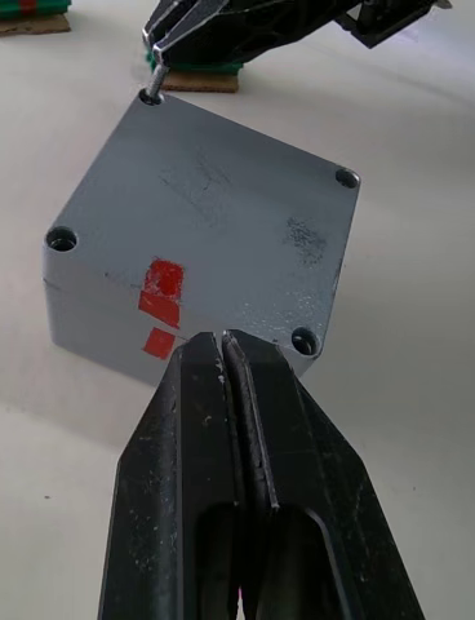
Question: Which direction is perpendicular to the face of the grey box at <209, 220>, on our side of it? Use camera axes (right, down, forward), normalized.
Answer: (0.30, -0.47, -0.83)

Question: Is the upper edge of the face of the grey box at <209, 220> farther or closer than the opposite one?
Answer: Farther.

